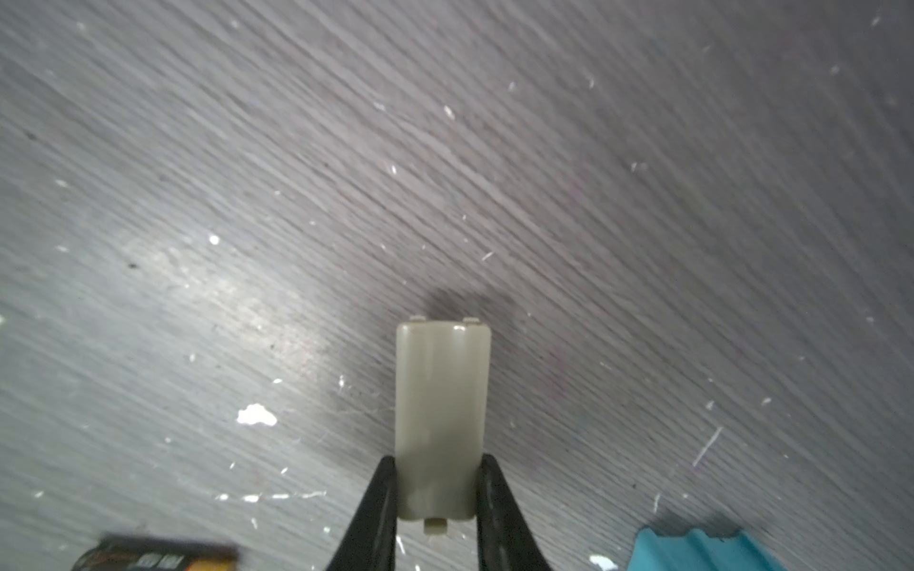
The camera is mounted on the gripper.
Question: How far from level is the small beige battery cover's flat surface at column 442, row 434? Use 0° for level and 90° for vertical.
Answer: 5°

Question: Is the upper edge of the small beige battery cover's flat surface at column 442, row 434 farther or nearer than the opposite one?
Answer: nearer

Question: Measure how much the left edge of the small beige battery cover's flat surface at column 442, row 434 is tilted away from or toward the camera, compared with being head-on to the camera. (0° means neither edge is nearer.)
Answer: toward by 5°

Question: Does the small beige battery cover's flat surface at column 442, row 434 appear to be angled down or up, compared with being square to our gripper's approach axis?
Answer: up

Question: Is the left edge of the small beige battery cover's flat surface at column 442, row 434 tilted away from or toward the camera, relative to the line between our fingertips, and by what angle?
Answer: toward by 2°

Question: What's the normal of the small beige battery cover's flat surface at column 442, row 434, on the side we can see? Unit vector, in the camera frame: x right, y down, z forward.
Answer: (0.11, 0.15, -0.98)

